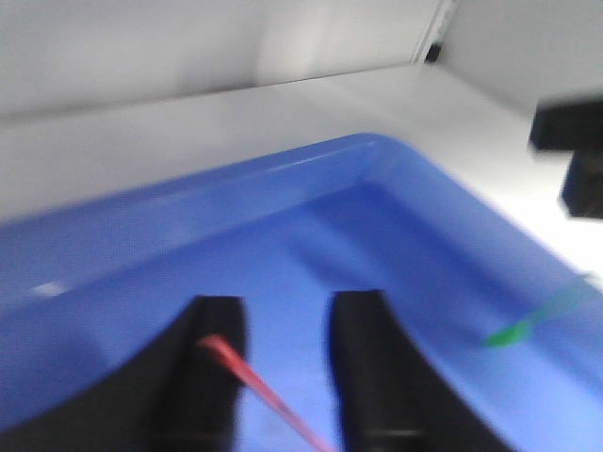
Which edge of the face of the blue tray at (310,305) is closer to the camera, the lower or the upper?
lower
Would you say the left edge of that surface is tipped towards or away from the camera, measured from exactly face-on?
towards
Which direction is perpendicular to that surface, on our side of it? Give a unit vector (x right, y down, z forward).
(0.23, -0.72, -0.66)
